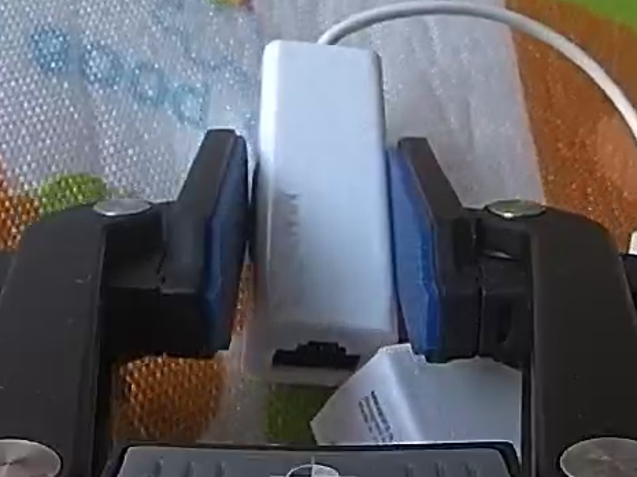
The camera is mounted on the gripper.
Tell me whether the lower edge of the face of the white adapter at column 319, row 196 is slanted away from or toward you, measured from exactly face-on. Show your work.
Normal (right, down, forward): x=0.06, y=-0.53, z=-0.85
Result: toward me
